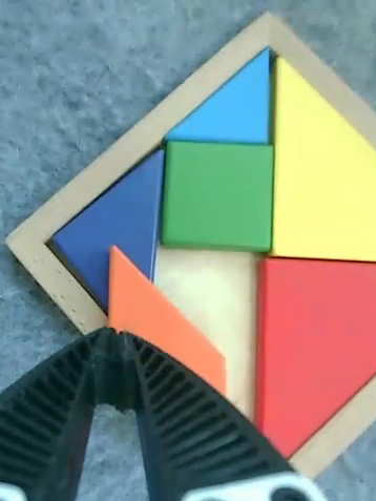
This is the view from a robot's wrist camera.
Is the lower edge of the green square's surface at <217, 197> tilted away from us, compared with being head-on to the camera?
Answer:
no
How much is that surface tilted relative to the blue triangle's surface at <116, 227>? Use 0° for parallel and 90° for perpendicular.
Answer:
1 degree
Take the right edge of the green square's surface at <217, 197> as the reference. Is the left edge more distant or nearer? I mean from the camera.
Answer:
nearer
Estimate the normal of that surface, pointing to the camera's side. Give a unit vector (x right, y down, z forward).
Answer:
(0.09, -0.14, -0.99)
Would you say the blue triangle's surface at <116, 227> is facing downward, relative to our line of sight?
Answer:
no
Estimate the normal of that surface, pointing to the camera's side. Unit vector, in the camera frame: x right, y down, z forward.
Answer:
(0.09, -0.13, -0.99)
